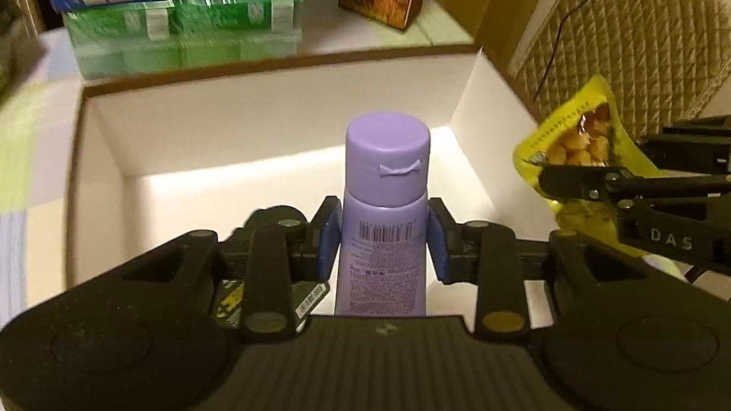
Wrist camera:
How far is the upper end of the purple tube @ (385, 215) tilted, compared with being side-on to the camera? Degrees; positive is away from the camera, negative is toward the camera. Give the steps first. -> Ends: upper (391, 112); lower (377, 317)
Axis, lower to upper (right, down, forward): x=0.05, y=-0.93, z=-0.37
Result: -24
